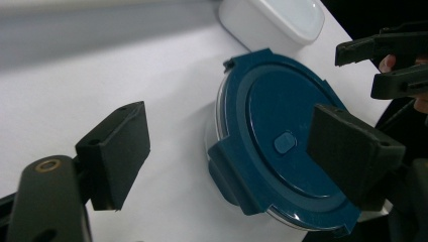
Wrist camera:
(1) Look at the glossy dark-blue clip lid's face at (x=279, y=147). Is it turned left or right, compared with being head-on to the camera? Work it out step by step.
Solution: Normal (right, down, forward): x=0.43, y=-0.41, z=-0.80
Result: Right
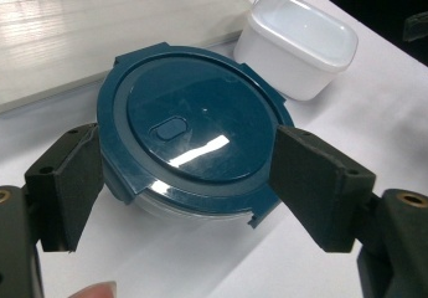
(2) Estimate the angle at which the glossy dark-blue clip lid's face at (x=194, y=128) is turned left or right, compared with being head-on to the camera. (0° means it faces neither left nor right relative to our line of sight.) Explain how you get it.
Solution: Normal (right, down, forward): x=0.34, y=-0.51, z=-0.79
Result: 20° right
